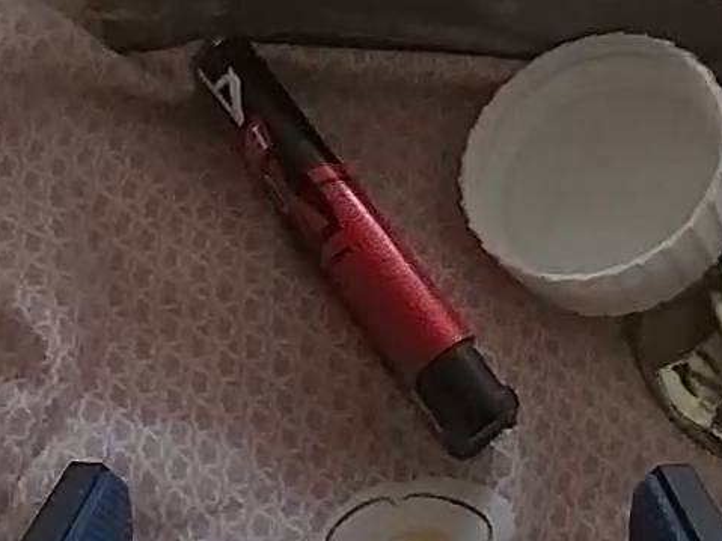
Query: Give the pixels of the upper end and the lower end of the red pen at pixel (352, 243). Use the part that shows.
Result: (213, 41) and (493, 444)
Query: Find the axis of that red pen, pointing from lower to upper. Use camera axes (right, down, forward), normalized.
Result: x=-0.54, y=-0.79, z=0.29
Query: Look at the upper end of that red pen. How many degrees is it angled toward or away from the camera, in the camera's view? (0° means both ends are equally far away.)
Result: 20 degrees away
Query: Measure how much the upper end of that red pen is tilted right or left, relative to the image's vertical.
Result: 35 degrees left
